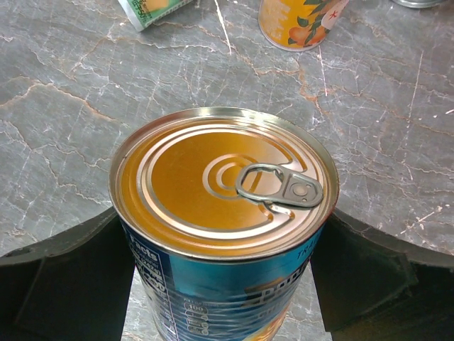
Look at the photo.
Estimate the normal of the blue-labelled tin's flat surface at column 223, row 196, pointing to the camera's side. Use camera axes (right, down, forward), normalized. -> [0.04, -0.66, -0.75]
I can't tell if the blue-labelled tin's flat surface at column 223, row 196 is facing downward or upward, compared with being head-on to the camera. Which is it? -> up
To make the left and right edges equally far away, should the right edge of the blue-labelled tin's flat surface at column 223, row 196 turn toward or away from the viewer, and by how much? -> turn it toward the viewer by 2 deg
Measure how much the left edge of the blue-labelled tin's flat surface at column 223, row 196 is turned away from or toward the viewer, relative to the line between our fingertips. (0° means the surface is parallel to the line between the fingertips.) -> toward by 2 deg
